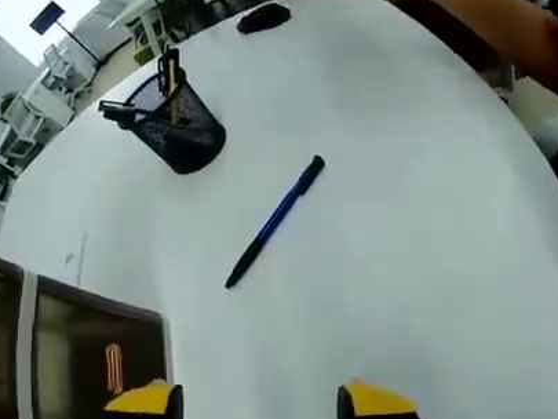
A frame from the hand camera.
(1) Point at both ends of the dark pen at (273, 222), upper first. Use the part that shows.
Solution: (322, 158) and (225, 288)
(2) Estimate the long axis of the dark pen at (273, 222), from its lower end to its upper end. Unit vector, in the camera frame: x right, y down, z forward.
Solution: [0.59, -0.78, 0.20]
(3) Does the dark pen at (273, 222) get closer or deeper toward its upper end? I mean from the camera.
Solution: Deeper
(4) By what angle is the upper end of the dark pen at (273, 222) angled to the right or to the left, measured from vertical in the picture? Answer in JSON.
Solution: {"direction": "right", "degrees": 37}
